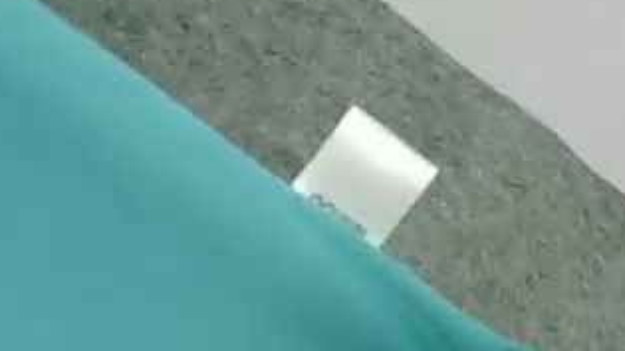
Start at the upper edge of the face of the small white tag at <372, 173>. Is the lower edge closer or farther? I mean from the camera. closer
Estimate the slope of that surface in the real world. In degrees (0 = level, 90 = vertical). 1 degree
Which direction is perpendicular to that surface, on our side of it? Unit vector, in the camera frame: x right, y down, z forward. (0.38, -0.48, -0.79)
